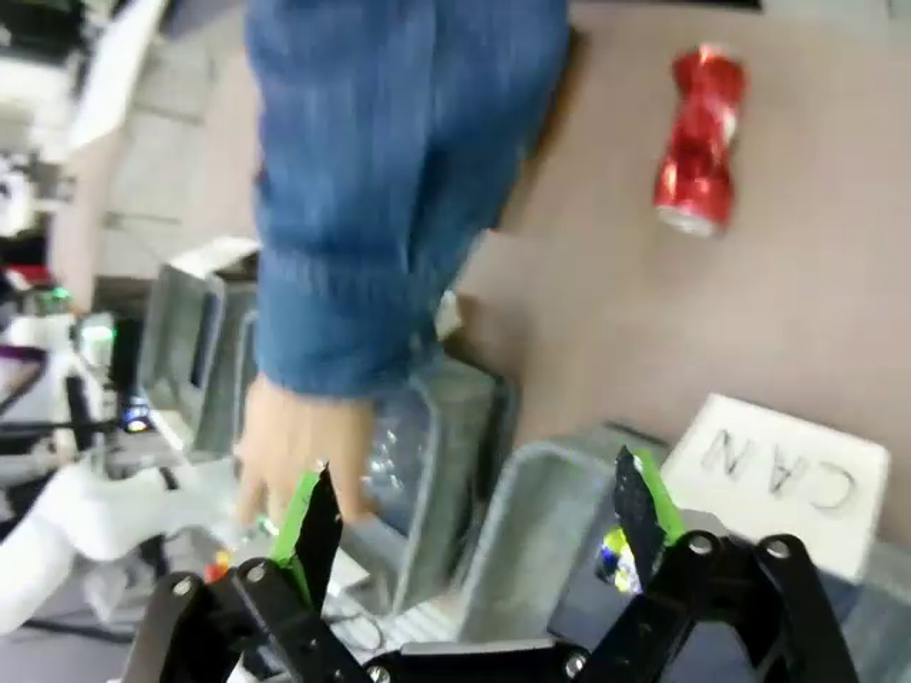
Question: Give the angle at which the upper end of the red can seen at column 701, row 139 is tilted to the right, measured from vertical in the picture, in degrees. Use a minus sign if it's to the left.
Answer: 7

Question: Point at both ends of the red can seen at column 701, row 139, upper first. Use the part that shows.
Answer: column 711, row 46 and column 686, row 233

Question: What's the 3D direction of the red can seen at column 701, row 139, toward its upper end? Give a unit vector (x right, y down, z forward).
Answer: [0.21, -0.97, -0.09]

